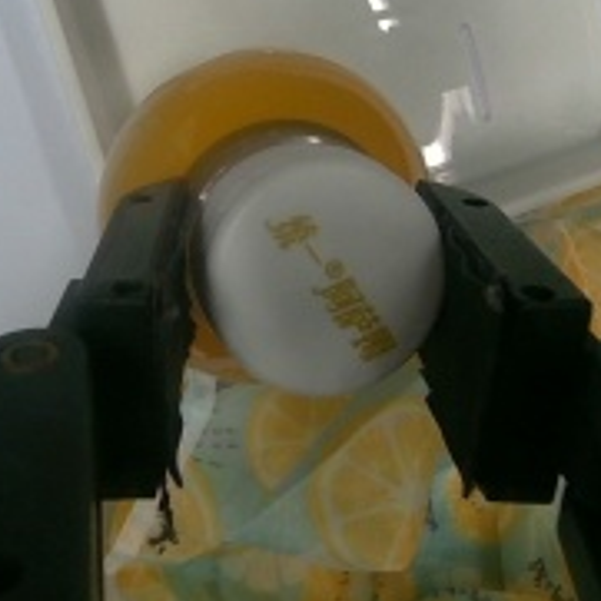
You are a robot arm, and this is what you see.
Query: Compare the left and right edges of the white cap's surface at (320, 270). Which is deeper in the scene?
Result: right
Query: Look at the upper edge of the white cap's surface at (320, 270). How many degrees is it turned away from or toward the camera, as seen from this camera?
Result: toward by 6 degrees
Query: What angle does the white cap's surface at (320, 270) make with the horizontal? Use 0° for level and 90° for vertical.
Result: 7 degrees
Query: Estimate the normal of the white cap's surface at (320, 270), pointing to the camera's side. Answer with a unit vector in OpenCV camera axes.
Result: (0.17, 0.14, -0.97)
